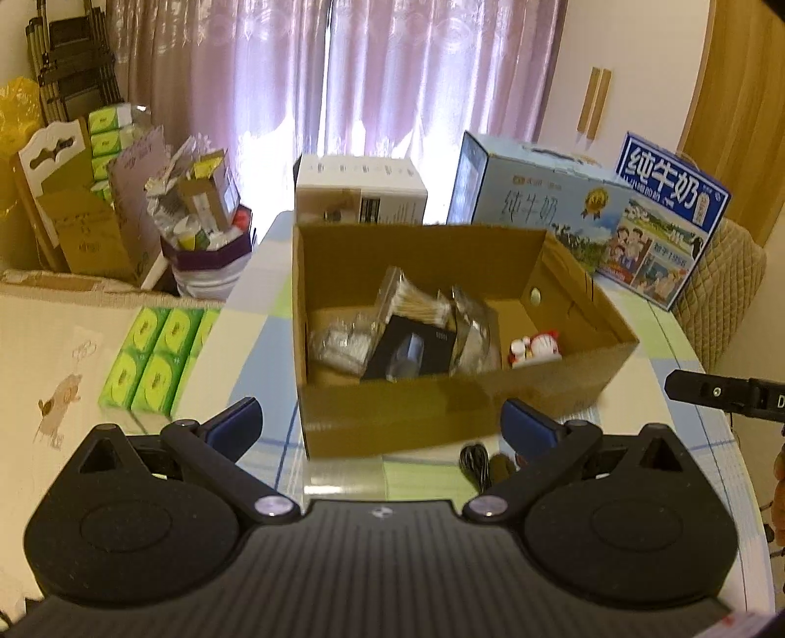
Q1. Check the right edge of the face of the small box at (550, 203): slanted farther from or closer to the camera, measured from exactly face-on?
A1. Farther from the camera

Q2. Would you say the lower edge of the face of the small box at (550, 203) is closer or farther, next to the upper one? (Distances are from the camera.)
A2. Farther

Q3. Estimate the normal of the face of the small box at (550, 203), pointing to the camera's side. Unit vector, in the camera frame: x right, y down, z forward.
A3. (0.09, 0.71, -0.70)

